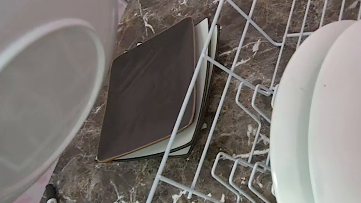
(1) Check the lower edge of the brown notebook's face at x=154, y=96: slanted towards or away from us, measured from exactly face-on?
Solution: towards
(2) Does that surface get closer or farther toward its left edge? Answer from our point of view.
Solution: farther
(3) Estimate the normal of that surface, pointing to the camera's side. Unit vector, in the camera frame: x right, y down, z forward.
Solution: (-0.64, -0.40, -0.65)
